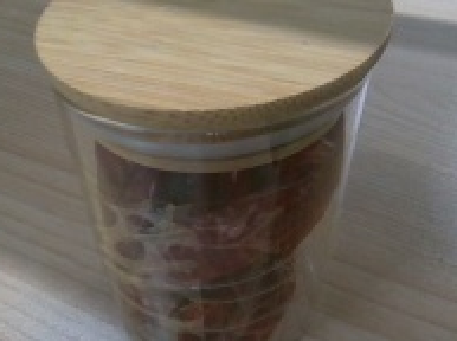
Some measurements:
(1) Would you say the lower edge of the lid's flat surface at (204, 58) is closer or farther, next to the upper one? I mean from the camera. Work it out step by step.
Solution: Normal (right, down, forward): x=0.00, y=-0.74, z=-0.67
Result: closer
